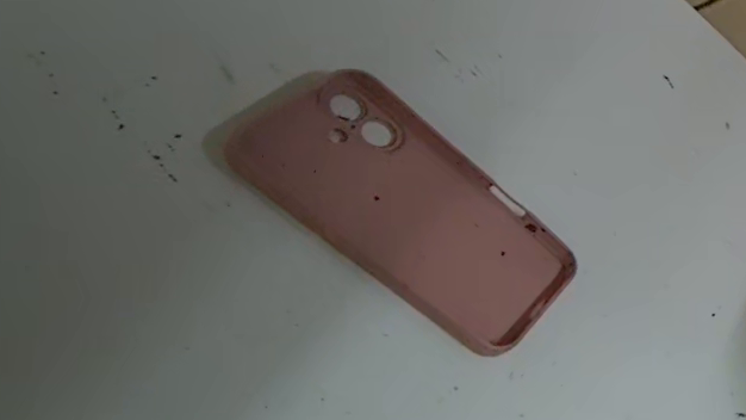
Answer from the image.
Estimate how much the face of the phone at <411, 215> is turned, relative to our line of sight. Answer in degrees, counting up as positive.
28
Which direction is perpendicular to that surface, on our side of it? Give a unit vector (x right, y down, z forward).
(0.35, -0.44, -0.82)
